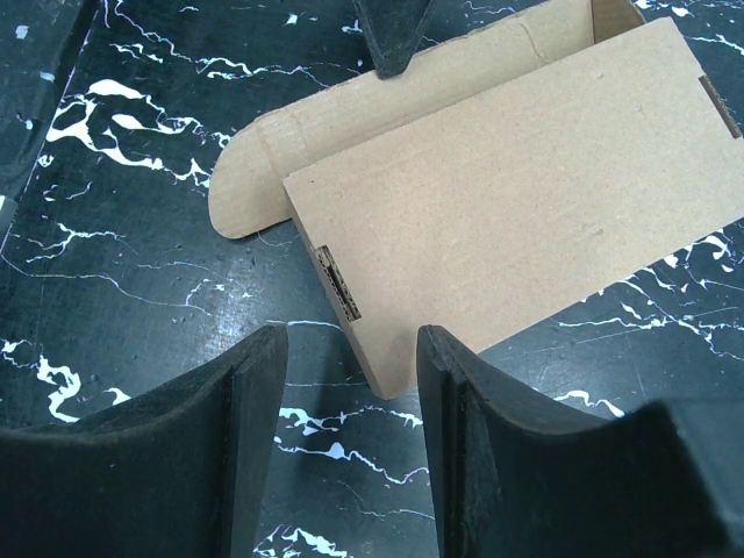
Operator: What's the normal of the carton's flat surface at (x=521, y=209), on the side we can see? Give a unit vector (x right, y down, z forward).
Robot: (0.07, -0.16, -0.98)
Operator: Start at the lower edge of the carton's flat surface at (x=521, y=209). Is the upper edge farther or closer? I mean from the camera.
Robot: Farther
